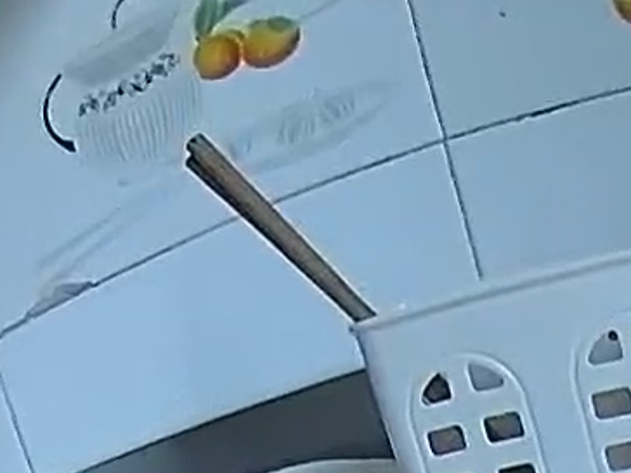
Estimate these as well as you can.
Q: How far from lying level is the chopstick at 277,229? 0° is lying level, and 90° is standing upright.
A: 63 degrees
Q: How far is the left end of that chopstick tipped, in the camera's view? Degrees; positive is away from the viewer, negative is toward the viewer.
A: -1
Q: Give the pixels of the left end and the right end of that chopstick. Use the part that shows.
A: 186,142 and 367,318
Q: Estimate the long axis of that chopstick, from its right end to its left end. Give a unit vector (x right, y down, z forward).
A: (-0.69, -0.72, -0.05)
